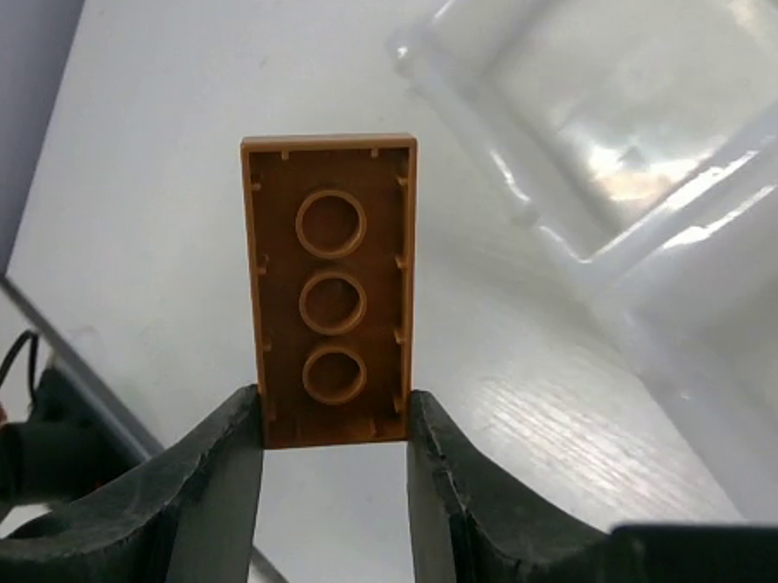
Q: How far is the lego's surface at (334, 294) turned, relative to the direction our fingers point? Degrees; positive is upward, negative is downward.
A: 25
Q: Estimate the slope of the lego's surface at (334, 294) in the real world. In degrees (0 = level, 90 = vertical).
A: 54 degrees
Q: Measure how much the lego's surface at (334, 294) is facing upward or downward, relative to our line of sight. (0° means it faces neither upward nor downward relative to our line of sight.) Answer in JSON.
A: {"direction": "down", "degrees": 22}
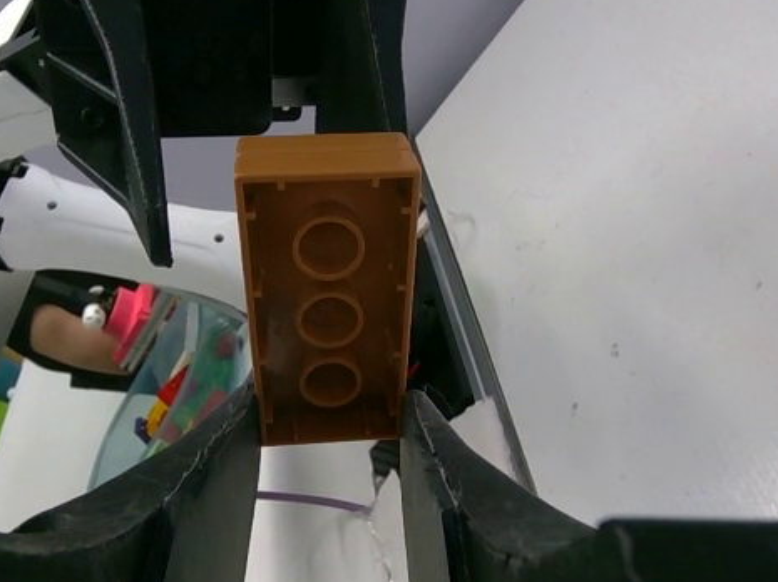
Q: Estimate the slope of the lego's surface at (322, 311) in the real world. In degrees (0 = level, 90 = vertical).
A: 83 degrees
